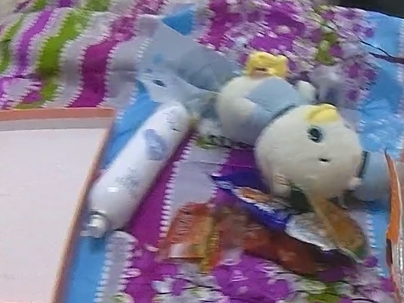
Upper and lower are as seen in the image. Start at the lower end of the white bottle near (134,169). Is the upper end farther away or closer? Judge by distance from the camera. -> Farther away
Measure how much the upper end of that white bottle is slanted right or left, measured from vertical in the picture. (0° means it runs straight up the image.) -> 36° right
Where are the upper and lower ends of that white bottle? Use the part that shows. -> (184,105) and (89,236)
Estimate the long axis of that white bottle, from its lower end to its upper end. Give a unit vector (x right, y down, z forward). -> x=0.39, y=-0.56, z=0.73
